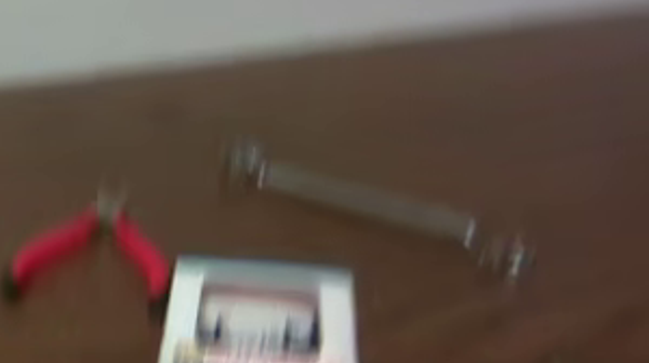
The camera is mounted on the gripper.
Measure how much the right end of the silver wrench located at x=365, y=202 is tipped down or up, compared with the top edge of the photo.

17° down

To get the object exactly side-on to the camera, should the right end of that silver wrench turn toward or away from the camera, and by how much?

turn it 16° away from the camera

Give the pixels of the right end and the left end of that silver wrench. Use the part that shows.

x=536, y=253 and x=224, y=160

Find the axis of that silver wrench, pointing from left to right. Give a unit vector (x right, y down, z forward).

(0.90, 0.30, -0.32)

